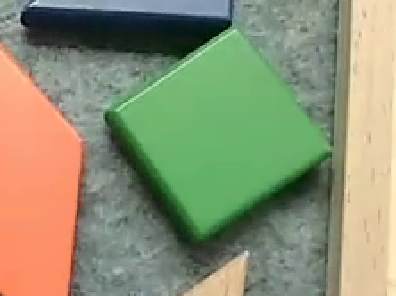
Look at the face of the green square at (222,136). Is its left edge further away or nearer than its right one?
nearer

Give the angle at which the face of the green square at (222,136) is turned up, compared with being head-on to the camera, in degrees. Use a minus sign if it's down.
16

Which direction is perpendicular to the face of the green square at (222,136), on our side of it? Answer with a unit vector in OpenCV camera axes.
(0.17, -0.25, -0.95)

